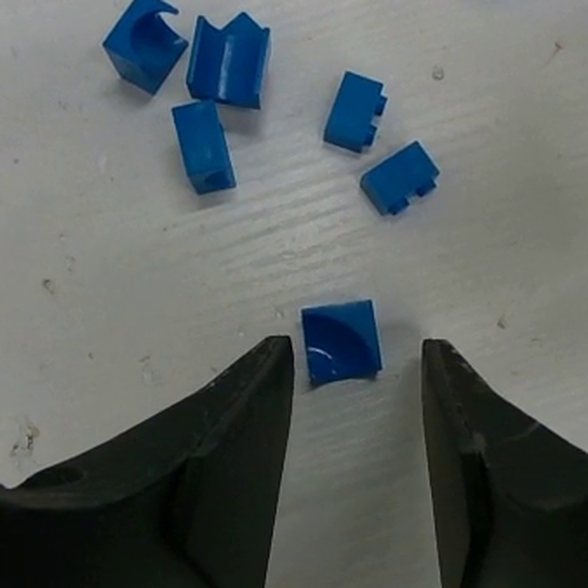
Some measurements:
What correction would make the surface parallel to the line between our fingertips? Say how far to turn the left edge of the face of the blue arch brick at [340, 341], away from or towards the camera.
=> 0°
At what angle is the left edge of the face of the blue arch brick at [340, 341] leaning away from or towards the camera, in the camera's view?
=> Away by 4°
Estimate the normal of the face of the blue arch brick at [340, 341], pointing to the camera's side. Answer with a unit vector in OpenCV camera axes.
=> x=-0.14, y=-0.03, z=-0.99
